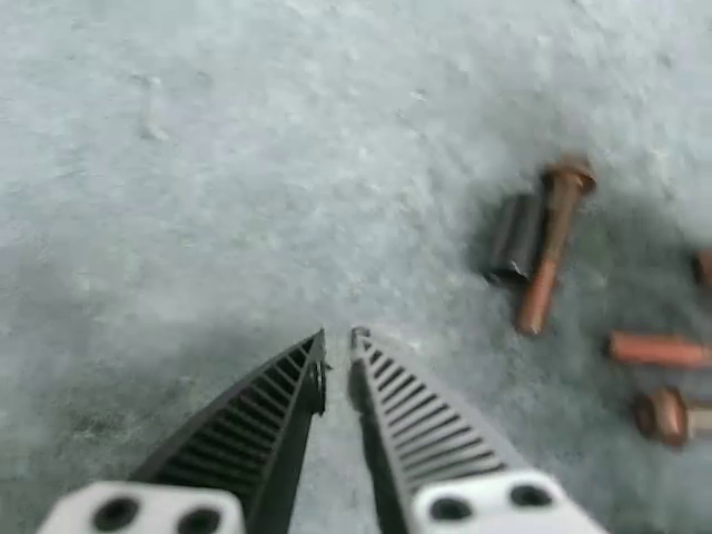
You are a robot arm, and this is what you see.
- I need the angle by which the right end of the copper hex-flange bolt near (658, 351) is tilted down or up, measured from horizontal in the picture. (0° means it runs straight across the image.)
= 4° down.
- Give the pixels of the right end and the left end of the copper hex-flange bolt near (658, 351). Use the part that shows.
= (711, 355) and (608, 347)
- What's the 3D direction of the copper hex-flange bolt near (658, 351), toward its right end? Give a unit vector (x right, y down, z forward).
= [0.99, 0.06, -0.15]
